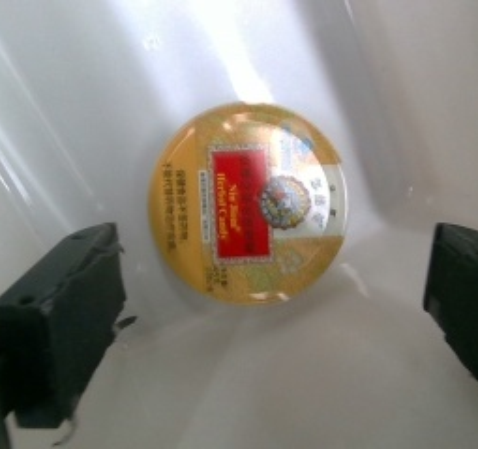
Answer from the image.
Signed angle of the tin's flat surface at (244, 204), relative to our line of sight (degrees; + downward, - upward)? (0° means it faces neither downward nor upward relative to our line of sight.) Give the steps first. Normal (right, down, forward): (0.05, 0.19, -0.98)
Result: 8
